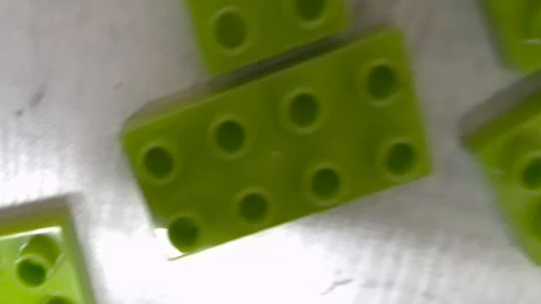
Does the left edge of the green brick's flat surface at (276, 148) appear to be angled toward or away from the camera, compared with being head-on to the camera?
toward

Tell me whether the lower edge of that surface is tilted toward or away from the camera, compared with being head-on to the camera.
away

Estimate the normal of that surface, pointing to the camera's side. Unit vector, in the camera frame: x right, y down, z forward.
(0.16, 0.29, -0.94)

